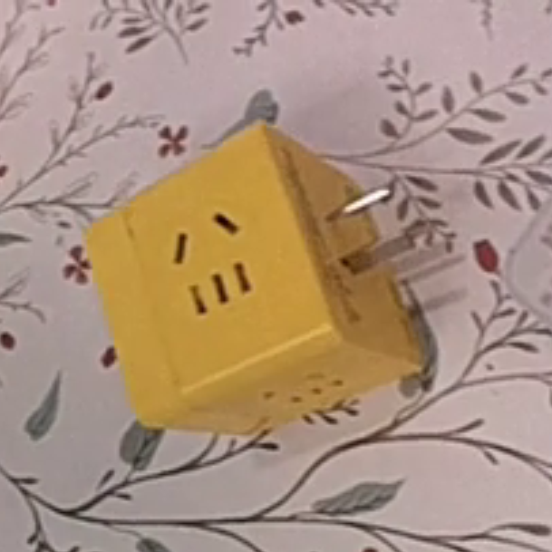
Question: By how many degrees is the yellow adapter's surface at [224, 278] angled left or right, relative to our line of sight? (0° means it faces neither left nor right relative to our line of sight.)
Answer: Left by 33°

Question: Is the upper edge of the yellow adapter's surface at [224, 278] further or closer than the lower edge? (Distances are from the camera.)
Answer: Further

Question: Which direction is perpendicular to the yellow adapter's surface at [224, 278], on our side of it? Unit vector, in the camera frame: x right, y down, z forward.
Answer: x=-0.48, y=-0.20, z=-0.85

